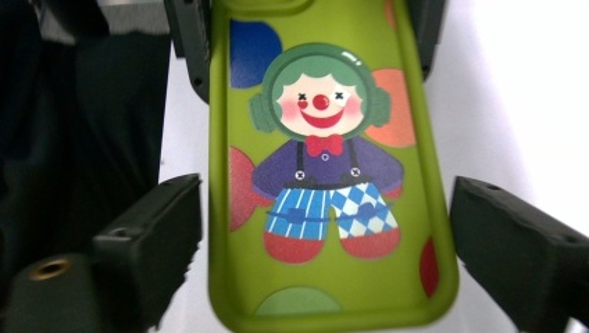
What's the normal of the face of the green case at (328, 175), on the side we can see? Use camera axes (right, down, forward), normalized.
(0.01, -0.26, -0.96)

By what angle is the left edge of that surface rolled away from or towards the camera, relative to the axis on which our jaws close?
0 deg

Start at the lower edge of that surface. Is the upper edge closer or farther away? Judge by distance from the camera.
Farther away

